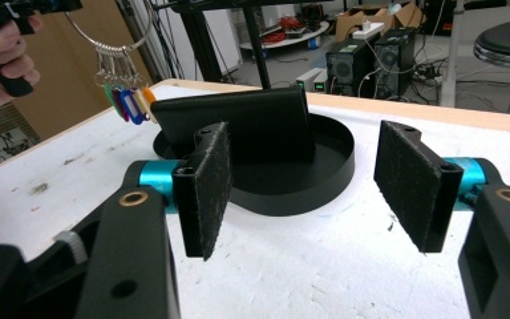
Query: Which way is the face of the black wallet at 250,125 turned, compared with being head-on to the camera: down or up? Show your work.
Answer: Normal (right, down, forward): x=-0.27, y=0.63, z=-0.73
Result: Down
